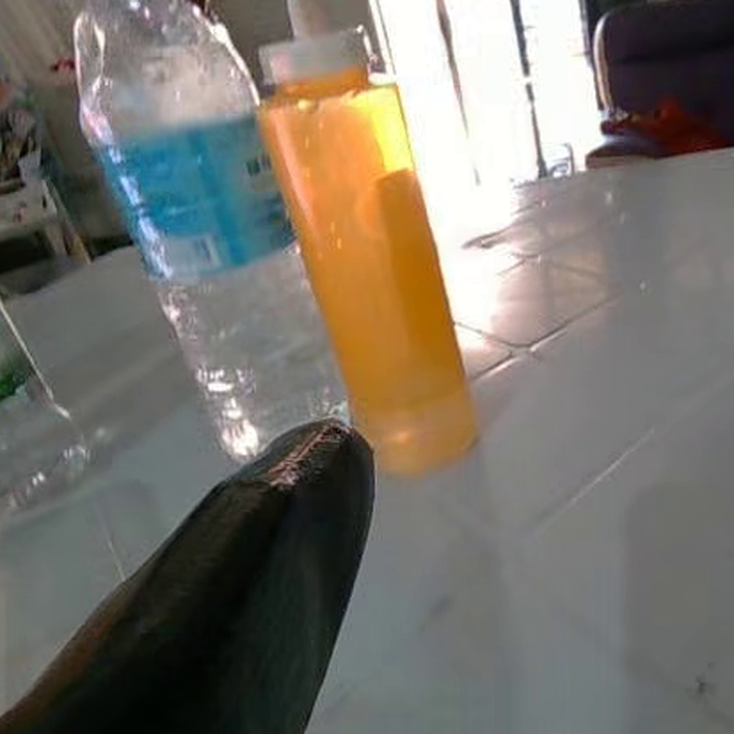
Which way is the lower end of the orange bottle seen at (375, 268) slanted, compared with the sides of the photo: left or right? Right
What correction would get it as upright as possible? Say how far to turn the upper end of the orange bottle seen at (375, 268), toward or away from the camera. Turn it 3 degrees away from the camera
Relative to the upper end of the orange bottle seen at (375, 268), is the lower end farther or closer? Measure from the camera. Farther
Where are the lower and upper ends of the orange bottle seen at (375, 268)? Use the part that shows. (426, 470) and (316, 35)
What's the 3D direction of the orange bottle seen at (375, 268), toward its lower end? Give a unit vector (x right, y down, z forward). (0.23, 0.88, 0.42)
